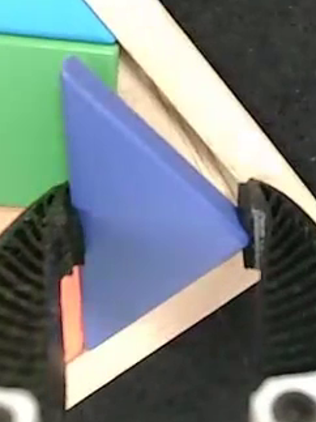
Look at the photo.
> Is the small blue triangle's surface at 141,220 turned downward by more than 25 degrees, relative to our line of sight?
Yes.
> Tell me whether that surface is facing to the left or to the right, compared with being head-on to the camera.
To the left.
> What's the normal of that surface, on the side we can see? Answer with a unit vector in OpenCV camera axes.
[-0.31, 0.54, -0.79]
